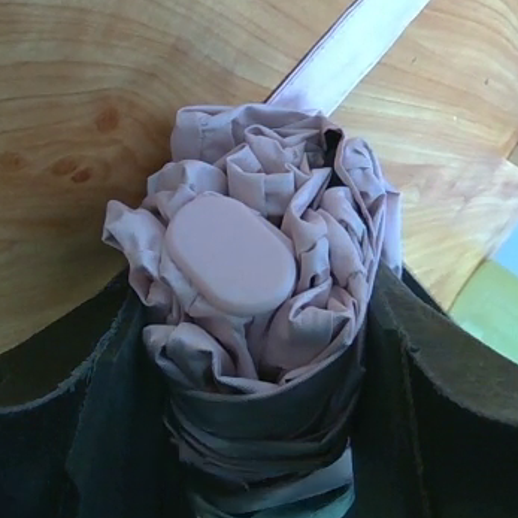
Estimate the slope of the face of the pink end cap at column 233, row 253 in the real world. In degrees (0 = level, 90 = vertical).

85 degrees.

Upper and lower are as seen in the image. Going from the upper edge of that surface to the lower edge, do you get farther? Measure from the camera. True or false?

False.

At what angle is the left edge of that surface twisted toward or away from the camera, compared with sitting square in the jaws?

Toward by 1 degree.

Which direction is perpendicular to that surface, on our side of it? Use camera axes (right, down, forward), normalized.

[0.02, -0.43, -0.90]

